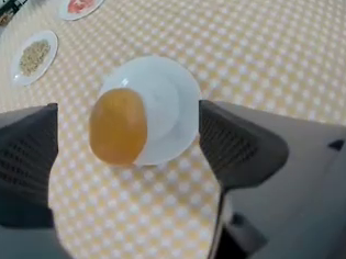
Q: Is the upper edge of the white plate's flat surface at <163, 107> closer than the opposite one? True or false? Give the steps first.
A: Normal (right, down, forward): [-0.12, -0.08, -0.99]
Result: false
